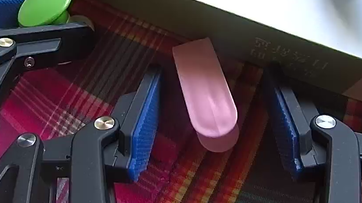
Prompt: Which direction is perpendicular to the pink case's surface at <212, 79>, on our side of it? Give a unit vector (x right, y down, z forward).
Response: x=-0.15, y=-0.44, z=-0.89

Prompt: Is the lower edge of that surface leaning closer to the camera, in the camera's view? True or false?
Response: true

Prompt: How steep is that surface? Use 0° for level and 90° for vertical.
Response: 9 degrees

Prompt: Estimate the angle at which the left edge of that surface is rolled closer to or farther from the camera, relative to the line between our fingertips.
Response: farther from the camera by 4 degrees

